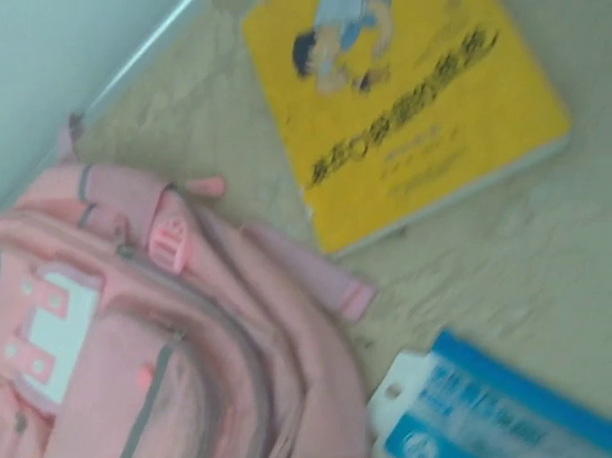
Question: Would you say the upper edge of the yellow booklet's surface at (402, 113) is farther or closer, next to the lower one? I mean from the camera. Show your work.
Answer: Normal (right, down, forward): x=-0.48, y=-0.23, z=-0.85
Result: Farther

